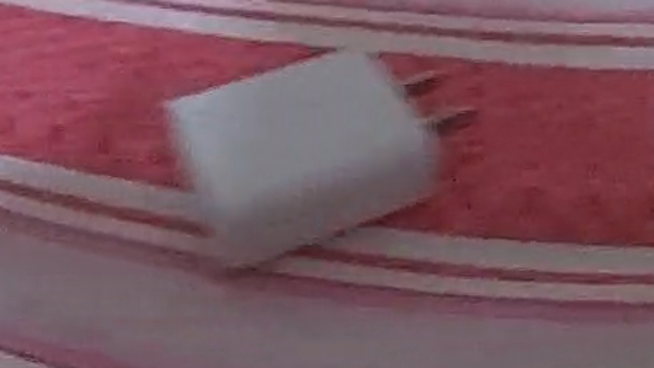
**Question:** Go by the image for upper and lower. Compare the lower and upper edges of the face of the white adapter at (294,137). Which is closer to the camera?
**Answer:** the lower edge

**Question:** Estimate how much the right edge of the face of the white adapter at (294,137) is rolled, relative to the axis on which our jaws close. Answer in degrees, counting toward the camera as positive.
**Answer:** 0

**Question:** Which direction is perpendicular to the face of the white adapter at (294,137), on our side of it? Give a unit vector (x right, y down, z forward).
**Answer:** [0.04, -0.56, -0.83]

